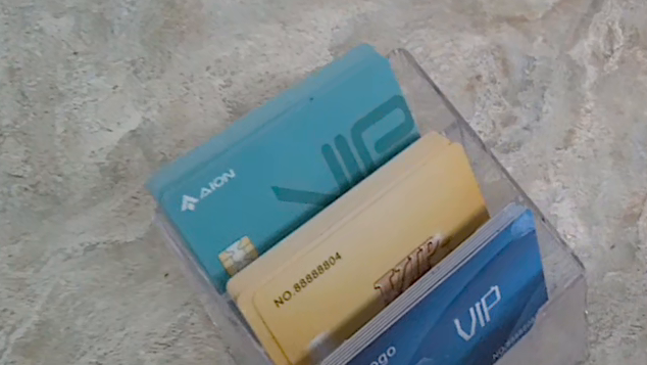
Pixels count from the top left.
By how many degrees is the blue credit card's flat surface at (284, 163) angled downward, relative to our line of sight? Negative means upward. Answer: 5
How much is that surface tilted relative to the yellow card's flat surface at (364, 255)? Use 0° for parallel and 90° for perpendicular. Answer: 0 degrees
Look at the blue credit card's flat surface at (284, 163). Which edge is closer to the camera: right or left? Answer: left
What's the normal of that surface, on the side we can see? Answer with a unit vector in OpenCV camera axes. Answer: (0.40, 0.10, -0.91)
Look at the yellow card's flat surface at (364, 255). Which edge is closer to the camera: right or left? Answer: left
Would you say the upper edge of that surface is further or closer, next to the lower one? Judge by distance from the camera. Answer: closer
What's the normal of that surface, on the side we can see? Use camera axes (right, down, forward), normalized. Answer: (0.40, 0.11, -0.91)
